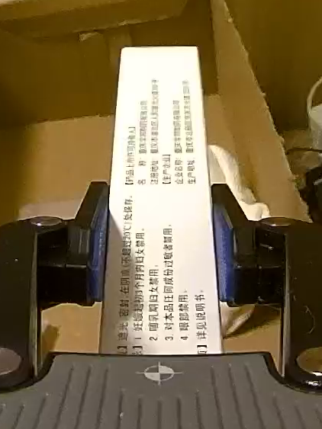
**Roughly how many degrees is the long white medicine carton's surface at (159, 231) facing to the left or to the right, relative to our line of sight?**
3 deg left

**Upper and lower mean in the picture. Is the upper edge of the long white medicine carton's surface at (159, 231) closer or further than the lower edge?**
further

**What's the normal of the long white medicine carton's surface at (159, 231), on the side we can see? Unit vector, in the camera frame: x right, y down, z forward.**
[-0.03, -0.60, -0.80]

